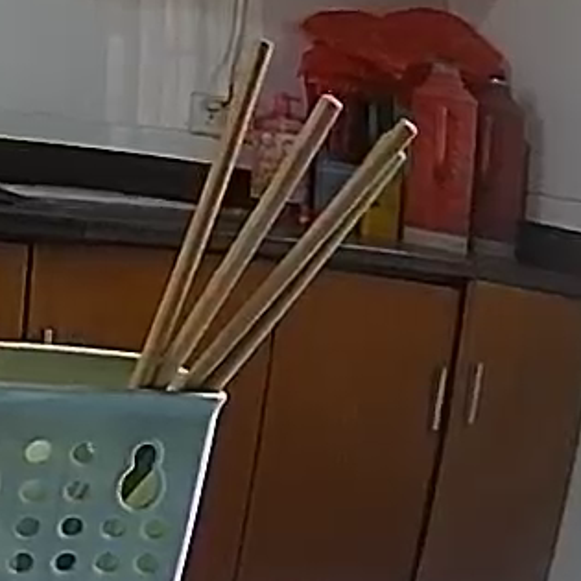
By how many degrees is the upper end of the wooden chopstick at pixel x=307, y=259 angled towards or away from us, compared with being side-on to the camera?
towards by 7 degrees
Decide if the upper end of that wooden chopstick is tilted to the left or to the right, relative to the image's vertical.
right
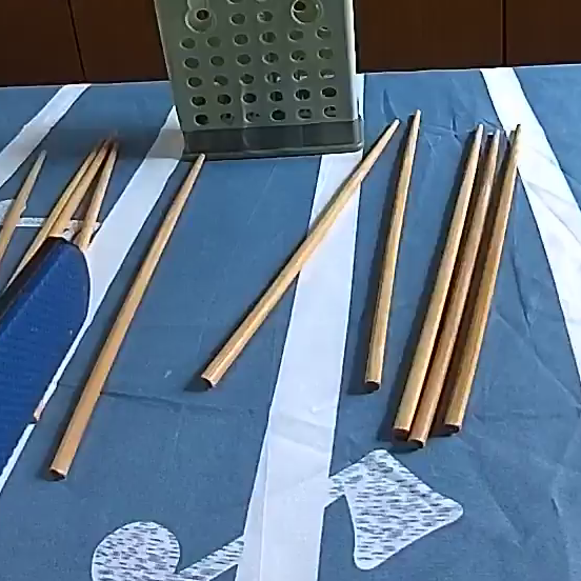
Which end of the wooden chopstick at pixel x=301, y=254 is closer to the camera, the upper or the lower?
lower
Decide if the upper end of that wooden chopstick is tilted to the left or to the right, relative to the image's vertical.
right
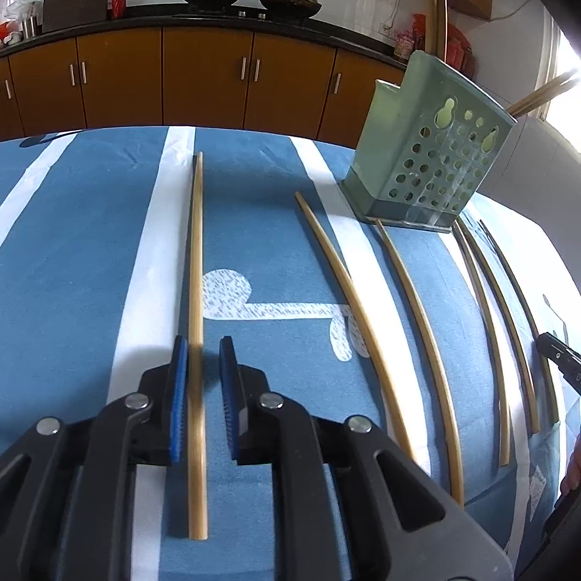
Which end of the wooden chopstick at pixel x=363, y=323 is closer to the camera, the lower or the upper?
lower
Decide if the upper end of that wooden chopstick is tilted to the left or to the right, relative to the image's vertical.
left
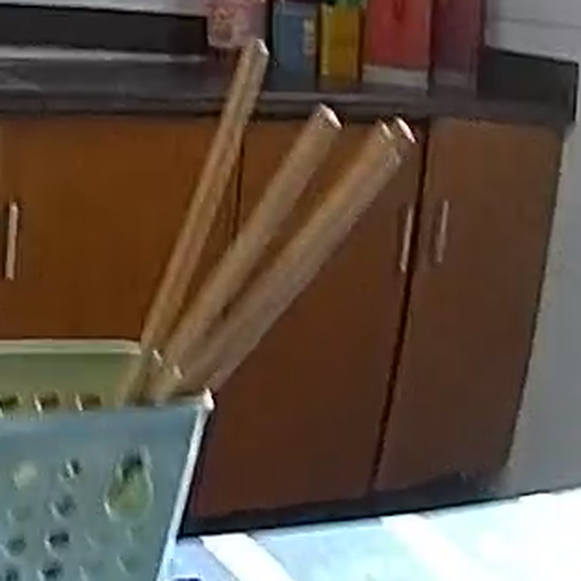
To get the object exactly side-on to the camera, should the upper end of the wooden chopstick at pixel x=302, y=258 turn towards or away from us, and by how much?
turn it away from us by 12 degrees
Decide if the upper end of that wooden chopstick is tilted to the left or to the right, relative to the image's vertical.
right
